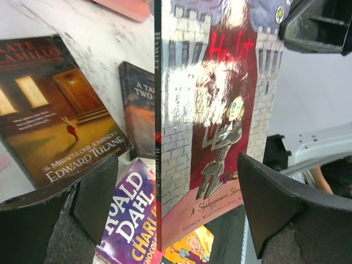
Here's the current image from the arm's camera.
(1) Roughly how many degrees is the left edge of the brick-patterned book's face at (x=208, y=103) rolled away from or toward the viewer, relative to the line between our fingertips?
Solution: Toward the viewer by 37°
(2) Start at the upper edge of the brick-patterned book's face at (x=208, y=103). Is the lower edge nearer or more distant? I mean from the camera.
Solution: More distant
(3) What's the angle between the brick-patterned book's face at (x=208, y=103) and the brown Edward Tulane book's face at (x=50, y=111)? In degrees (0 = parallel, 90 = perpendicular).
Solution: 41°
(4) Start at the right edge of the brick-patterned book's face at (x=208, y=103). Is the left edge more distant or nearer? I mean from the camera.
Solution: Nearer
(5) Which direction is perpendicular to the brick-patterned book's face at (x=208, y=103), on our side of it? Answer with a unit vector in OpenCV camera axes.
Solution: x=0.59, y=0.28, z=-0.76
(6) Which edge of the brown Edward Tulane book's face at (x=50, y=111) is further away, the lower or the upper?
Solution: The upper edge
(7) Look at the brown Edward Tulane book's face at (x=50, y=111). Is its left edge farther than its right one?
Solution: No
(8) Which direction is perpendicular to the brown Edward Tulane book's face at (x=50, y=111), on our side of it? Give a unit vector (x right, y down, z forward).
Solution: x=0.64, y=-0.40, z=-0.65
